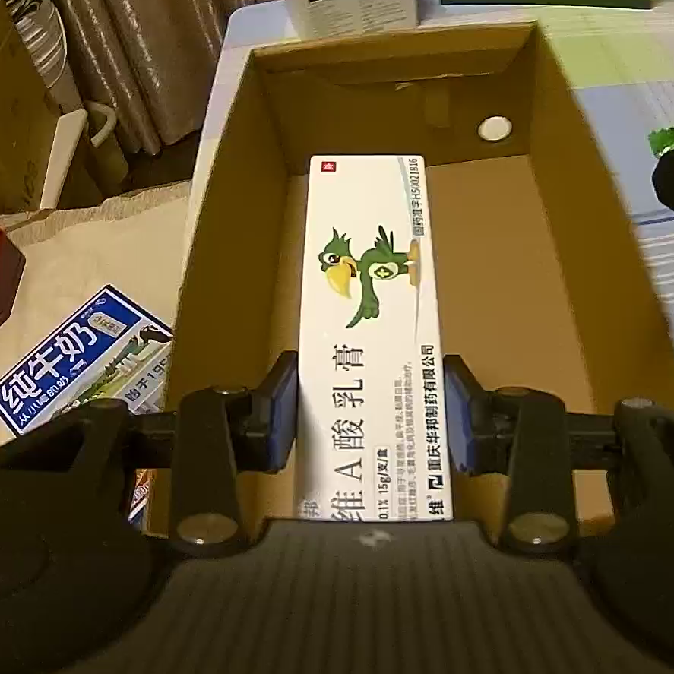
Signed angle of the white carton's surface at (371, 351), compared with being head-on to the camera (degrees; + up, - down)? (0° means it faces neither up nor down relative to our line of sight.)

21

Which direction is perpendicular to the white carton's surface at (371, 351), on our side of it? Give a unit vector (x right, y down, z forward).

(-0.03, -0.38, -0.92)

